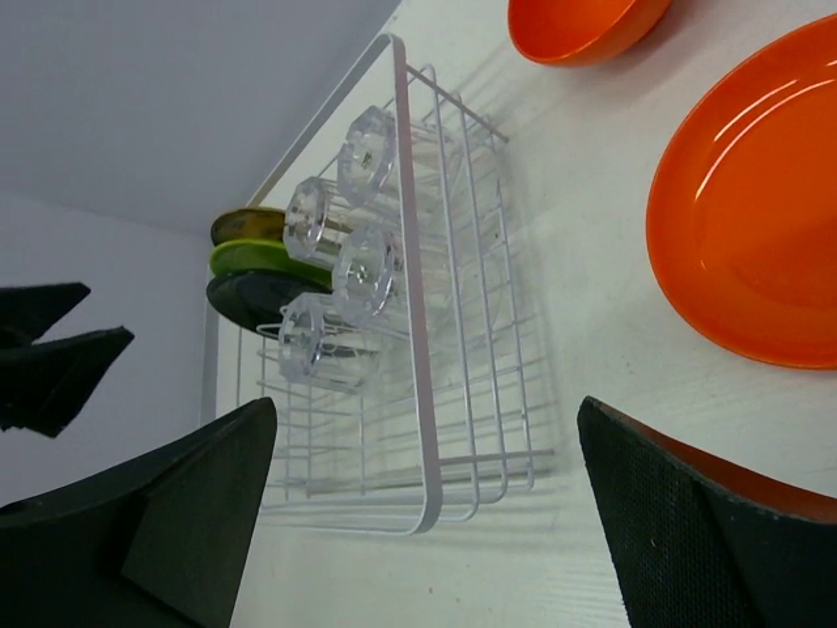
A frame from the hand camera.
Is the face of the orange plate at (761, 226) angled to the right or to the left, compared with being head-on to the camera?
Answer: left
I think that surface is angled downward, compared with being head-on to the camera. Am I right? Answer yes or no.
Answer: no
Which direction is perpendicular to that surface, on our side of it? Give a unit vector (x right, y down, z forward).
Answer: (-0.78, -0.16, -0.60)
